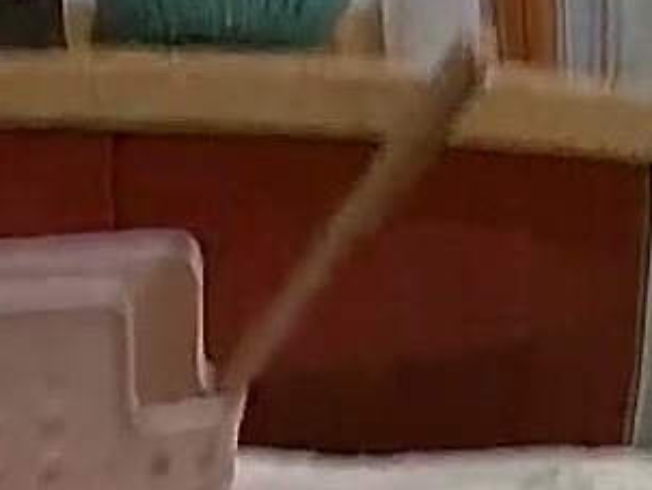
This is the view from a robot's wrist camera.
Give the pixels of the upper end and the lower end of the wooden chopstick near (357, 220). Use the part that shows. (484, 46) and (220, 389)
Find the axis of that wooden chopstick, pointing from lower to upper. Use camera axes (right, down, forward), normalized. x=0.64, y=-0.75, z=-0.17
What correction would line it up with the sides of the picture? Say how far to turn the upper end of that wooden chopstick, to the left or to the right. turn it 38 degrees left
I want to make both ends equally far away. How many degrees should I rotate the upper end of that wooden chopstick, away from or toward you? turn it 8 degrees away from me
